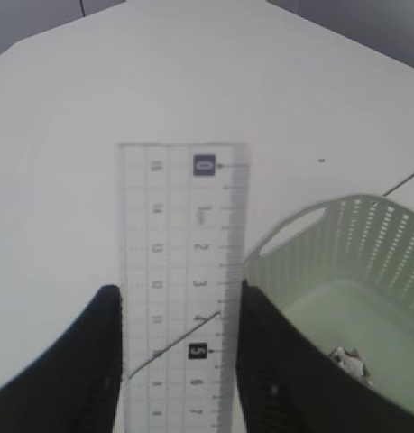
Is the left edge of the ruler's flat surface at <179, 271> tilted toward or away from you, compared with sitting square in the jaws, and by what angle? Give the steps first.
Normal (right, down, forward): [0.16, 0.31, -0.94]
Line between the fingertips: [1.00, 0.01, 0.08]
Result: 5° toward me

